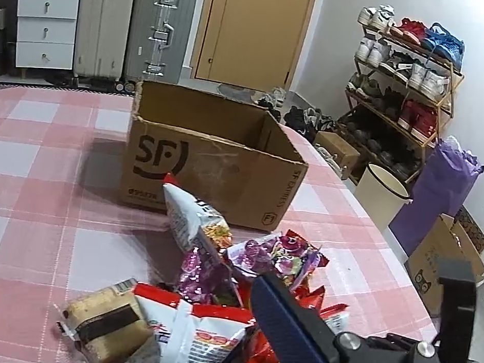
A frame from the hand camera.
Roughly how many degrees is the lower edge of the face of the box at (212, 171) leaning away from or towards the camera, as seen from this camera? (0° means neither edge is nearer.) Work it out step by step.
Normal (right, down, forward): (0.17, 0.55, -0.81)
Result: 32° away
